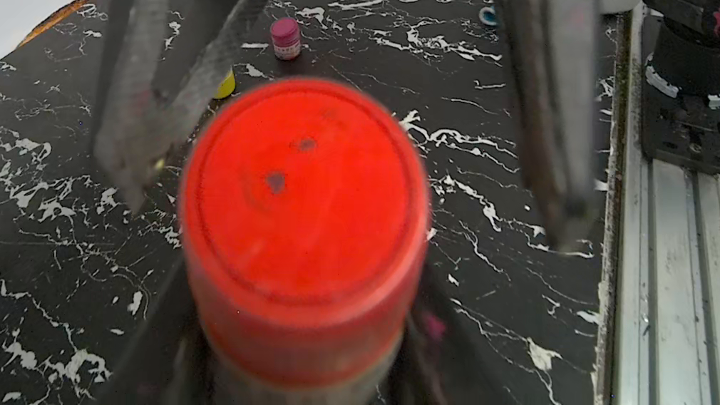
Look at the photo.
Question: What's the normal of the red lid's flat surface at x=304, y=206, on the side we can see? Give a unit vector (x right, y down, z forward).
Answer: [0.10, -0.47, -0.88]

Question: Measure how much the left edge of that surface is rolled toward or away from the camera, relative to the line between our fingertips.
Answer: Toward the camera by 1°

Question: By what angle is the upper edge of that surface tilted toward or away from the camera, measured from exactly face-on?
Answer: Away from the camera by 27°

